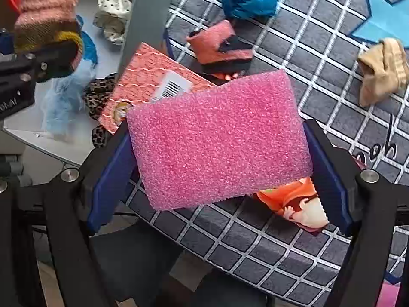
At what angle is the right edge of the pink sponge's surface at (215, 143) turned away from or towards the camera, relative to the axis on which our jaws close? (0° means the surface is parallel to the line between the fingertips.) 3° towards
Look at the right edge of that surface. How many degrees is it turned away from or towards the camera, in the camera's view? 4° towards
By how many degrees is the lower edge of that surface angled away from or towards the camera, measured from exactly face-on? 5° away
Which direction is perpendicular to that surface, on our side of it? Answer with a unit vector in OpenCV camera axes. x=-0.10, y=0.12, z=-0.99
